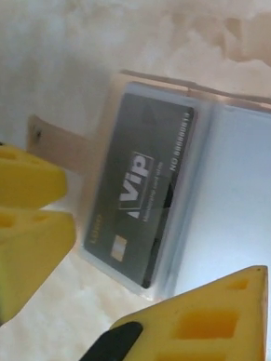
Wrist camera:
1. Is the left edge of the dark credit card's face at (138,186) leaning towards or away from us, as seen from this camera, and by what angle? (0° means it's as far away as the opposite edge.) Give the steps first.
Normal (right, down, forward): [-0.75, -0.06, -0.65]
Result: Away by 49 degrees.
